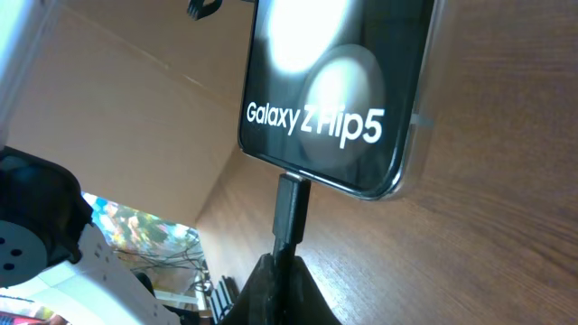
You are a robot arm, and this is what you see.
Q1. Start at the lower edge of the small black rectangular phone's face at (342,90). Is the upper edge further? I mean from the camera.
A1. yes

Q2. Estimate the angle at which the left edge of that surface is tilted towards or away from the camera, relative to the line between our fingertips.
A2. away by 48°

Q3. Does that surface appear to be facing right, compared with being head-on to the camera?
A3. no

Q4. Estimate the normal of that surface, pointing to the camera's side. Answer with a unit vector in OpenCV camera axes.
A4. (-0.75, -0.09, -0.66)

